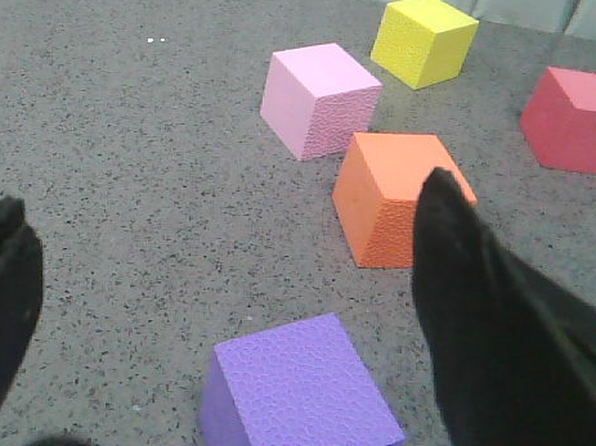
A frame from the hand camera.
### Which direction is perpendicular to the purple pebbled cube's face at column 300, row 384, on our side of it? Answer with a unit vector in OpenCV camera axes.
(0.20, -0.69, -0.70)

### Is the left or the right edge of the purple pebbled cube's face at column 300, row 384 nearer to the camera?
left

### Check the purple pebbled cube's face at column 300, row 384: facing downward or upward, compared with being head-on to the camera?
up

